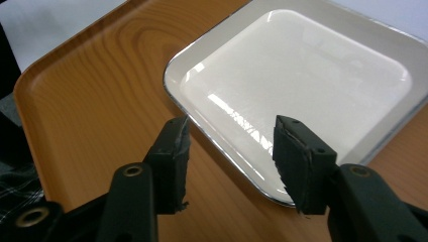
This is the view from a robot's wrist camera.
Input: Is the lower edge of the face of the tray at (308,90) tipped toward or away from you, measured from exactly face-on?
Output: toward
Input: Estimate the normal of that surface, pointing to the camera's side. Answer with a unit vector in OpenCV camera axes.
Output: (-0.21, -0.44, -0.87)
